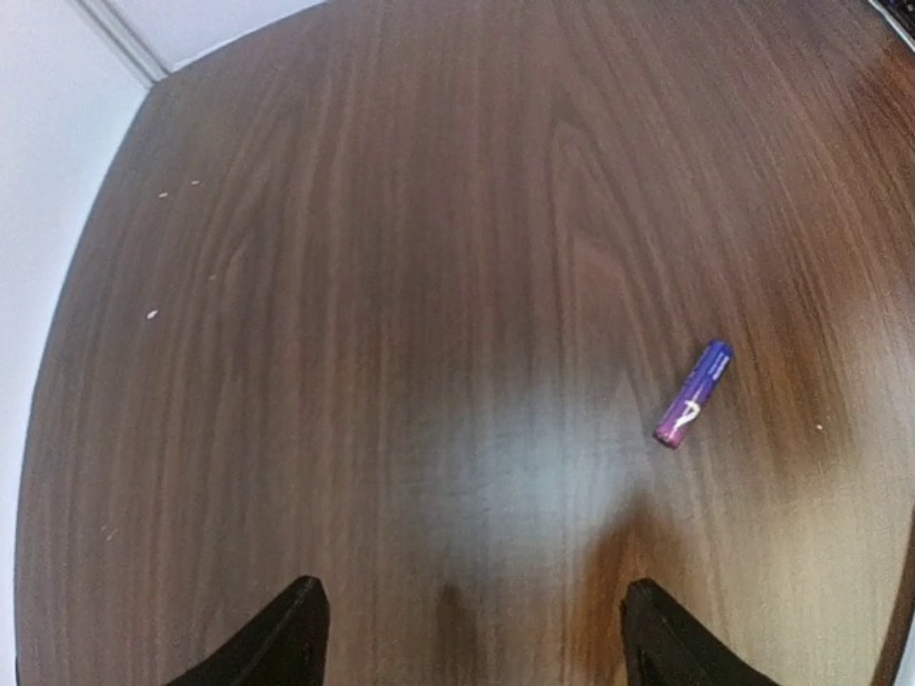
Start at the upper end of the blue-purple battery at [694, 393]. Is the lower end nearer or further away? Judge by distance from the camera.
nearer
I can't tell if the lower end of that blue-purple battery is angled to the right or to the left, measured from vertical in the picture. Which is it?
left
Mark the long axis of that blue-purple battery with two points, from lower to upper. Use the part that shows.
[662, 443] and [724, 343]
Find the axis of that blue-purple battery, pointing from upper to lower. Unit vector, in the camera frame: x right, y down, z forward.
[-0.63, 0.76, -0.16]
